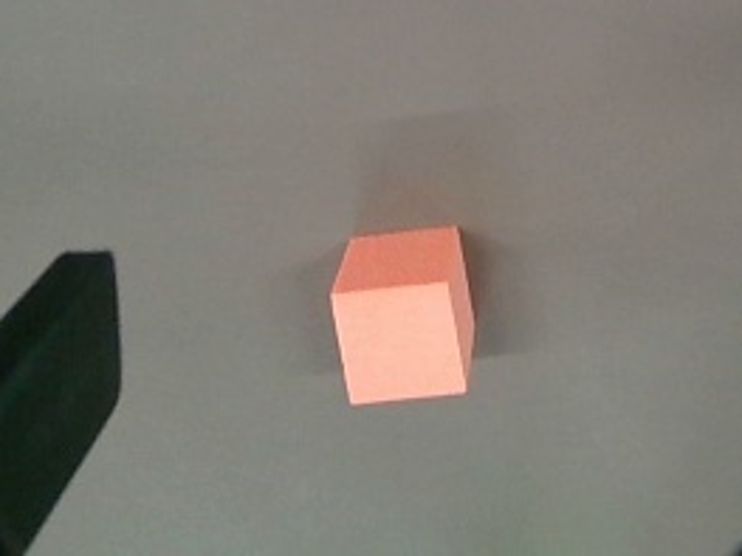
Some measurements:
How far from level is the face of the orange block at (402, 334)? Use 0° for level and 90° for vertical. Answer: 3°
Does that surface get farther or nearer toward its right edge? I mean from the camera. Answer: nearer
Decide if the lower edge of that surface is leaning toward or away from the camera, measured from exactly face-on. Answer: away
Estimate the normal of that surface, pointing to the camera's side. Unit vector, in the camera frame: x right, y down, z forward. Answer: (-0.15, 0.47, -0.87)
